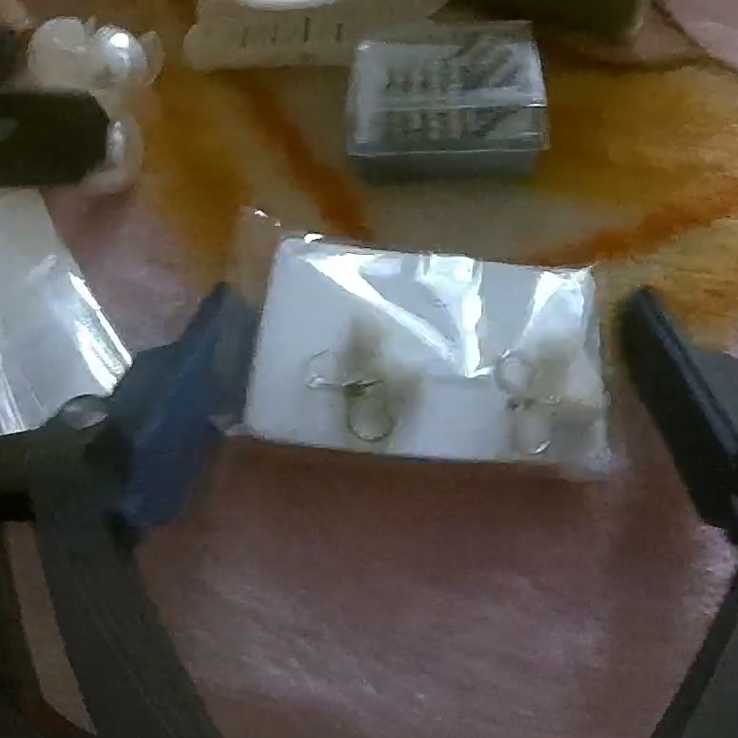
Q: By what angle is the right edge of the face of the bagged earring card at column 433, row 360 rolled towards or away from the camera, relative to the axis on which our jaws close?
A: away by 1 deg
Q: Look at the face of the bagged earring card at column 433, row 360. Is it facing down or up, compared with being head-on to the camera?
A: up
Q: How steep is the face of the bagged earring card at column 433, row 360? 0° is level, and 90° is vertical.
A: 4 deg
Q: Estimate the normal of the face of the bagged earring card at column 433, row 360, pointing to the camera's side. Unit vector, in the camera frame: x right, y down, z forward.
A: (-0.08, -0.25, -0.96)
